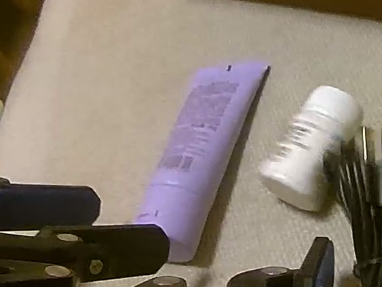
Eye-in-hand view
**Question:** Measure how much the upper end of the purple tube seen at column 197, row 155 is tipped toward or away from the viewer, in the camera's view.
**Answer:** 38 deg away from the viewer.

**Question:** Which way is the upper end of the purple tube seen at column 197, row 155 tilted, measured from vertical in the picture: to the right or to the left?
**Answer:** To the right.

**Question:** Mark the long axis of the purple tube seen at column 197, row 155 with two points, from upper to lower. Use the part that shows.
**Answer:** column 236, row 51 and column 164, row 260

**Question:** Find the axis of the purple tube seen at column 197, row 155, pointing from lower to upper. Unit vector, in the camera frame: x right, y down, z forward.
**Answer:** (0.28, -0.75, 0.60)

